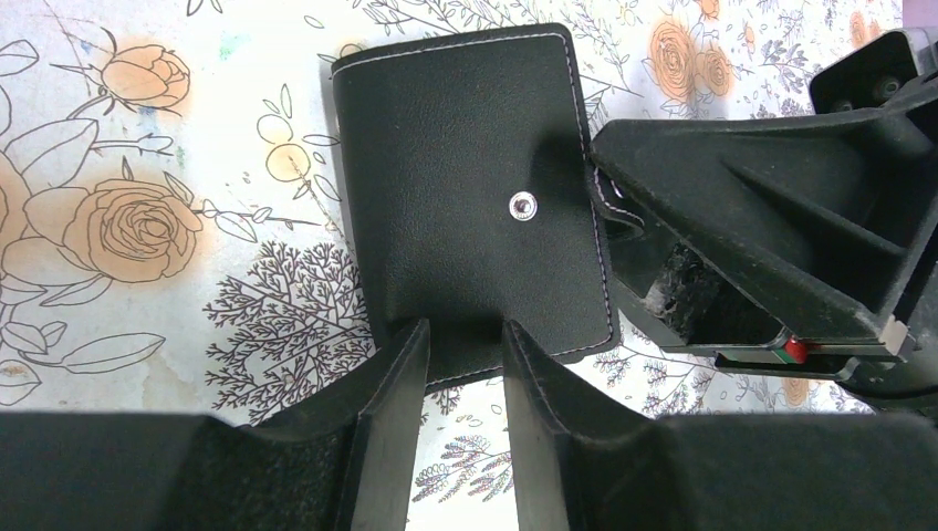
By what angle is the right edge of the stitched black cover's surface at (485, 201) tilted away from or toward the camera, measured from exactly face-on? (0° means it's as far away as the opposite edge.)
Away by 9 deg
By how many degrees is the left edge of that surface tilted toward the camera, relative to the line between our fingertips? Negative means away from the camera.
8
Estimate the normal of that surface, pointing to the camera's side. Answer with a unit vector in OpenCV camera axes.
x=0.13, y=0.06, z=-0.99
